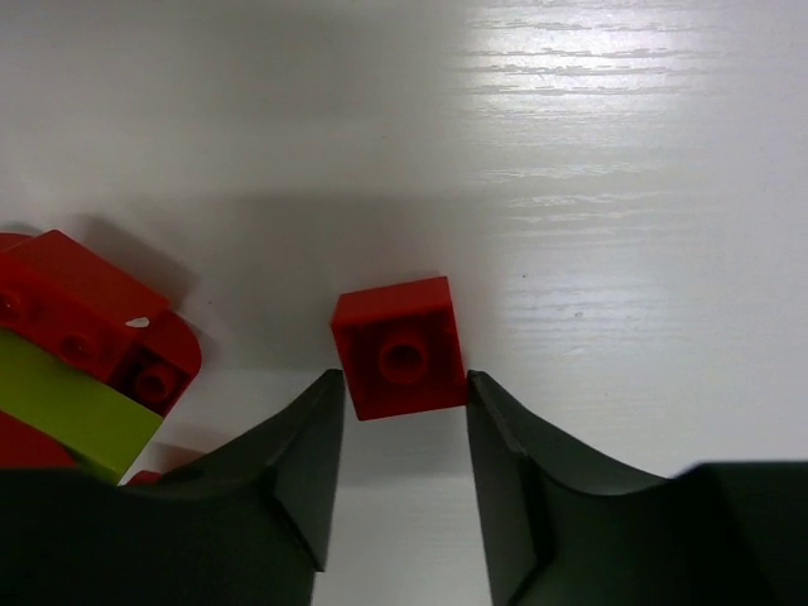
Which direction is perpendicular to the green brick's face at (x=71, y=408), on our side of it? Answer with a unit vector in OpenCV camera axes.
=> x=0.64, y=-0.69, z=-0.33
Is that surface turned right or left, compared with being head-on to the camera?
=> Right
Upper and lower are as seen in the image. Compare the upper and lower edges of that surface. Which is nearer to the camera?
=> Lower
